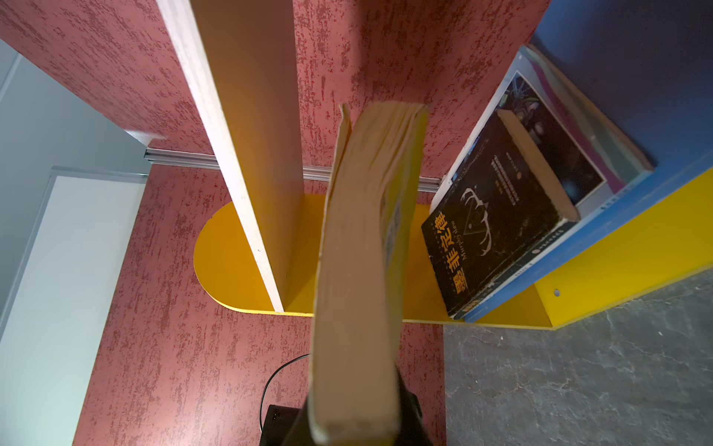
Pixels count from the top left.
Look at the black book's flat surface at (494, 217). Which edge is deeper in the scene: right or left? Left.
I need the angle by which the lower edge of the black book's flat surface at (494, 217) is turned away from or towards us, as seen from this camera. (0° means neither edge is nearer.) 6 degrees towards.
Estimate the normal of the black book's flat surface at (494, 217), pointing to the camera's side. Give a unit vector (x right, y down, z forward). (-0.99, -0.06, -0.12)
